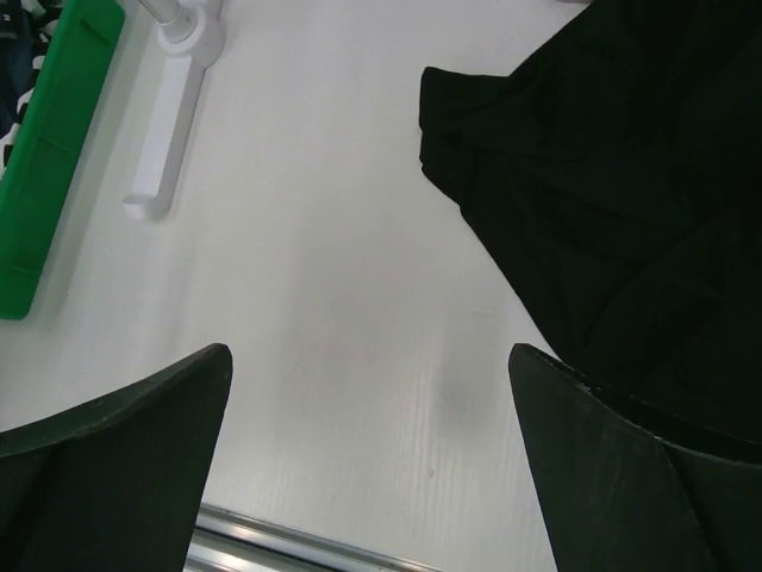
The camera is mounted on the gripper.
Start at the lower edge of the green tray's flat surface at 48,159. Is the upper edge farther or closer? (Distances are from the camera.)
Closer.
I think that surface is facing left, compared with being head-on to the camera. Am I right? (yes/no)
No.
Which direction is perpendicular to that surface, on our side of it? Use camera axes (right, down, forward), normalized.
(0.98, 0.20, -0.10)
